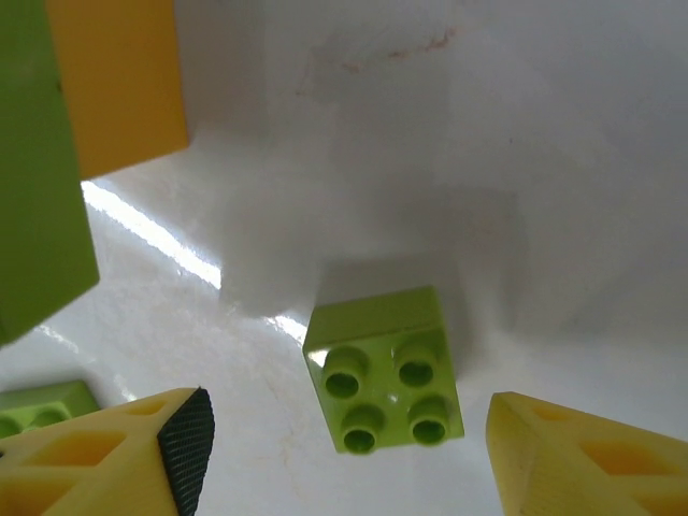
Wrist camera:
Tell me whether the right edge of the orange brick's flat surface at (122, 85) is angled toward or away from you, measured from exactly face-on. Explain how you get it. Normal (right, down, forward): (0.99, 0.06, -0.09)
Result: Away.
